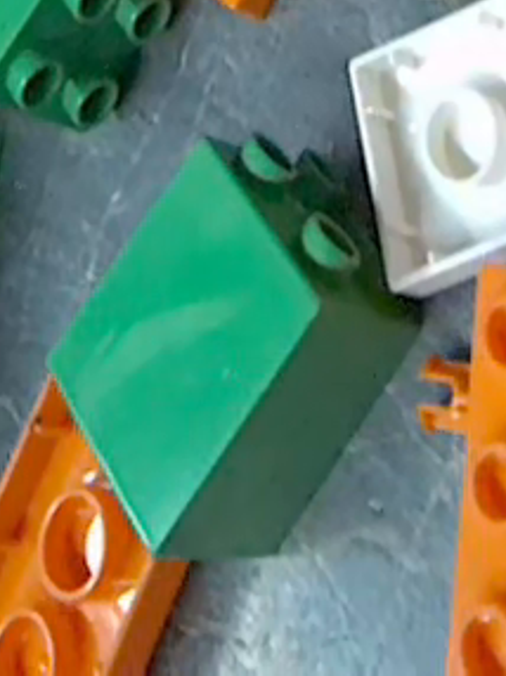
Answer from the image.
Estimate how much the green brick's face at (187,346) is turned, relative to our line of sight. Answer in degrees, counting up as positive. 7
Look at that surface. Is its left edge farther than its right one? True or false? true
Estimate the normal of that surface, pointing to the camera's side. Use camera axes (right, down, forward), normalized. x=-0.53, y=-0.10, z=-0.84
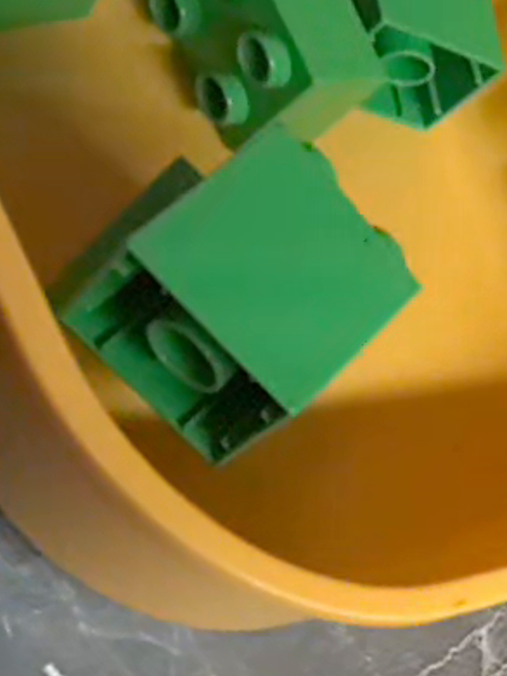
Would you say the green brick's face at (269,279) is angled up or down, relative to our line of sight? up
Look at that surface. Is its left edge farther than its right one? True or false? false
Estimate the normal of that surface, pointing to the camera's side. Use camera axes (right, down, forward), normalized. x=0.41, y=-0.35, z=-0.84
